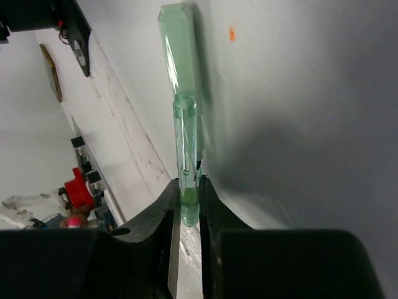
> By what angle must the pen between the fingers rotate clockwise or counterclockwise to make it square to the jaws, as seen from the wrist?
Turn it CW by 2°.
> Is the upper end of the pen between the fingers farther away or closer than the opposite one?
Closer.
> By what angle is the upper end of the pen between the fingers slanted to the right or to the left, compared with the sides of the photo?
Left by 4°.
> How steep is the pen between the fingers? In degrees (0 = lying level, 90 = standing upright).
9°.
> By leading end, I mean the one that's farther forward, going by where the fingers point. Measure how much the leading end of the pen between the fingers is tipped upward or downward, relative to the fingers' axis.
Up by 59°.
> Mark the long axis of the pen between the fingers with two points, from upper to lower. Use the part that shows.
[178, 2] and [193, 226]
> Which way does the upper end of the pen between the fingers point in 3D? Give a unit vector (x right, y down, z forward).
(-0.05, -0.94, -0.32)
